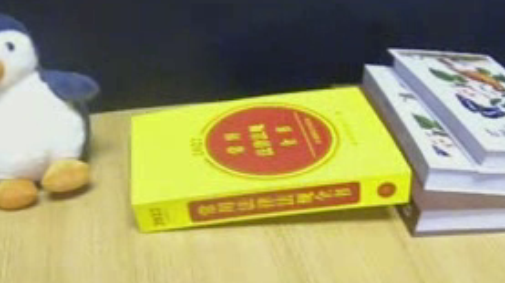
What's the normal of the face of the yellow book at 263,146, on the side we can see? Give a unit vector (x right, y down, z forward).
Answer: (-0.09, -0.83, -0.56)
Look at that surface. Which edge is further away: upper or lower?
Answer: the upper edge
